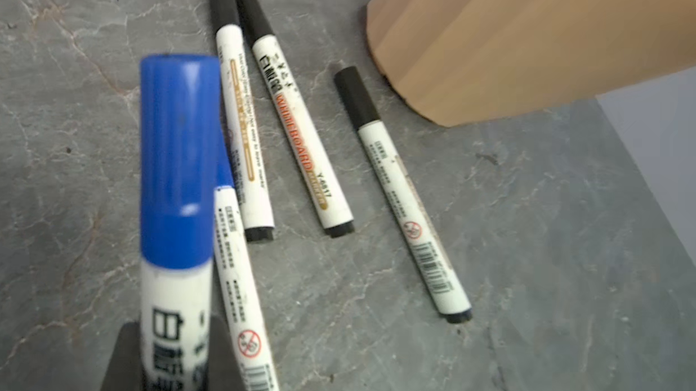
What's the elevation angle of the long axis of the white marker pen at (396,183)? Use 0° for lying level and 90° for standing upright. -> 1°
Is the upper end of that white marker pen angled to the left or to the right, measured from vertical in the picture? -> left
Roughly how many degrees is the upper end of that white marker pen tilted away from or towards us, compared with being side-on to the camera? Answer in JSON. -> {"direction": "none", "degrees": 0}
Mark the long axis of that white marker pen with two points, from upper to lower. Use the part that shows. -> (342,69) and (462,322)
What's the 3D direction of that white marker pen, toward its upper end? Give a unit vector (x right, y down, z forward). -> x=-0.37, y=-0.93, z=0.02
